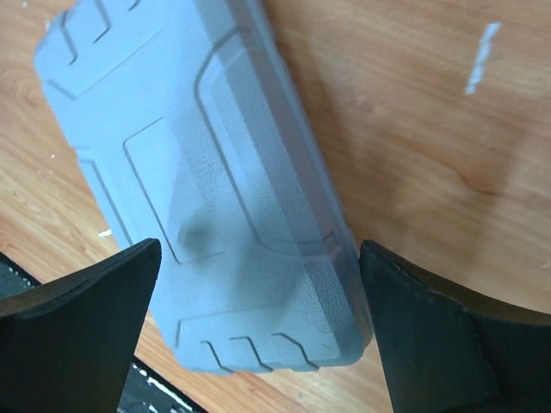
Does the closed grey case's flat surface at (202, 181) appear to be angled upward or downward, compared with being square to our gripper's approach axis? Up
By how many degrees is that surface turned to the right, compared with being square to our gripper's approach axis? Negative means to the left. -29
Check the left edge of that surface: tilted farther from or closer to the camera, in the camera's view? Farther
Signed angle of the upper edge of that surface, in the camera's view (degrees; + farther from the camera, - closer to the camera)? -16
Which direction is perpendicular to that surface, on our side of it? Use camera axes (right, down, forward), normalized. (-0.42, 0.28, -0.86)
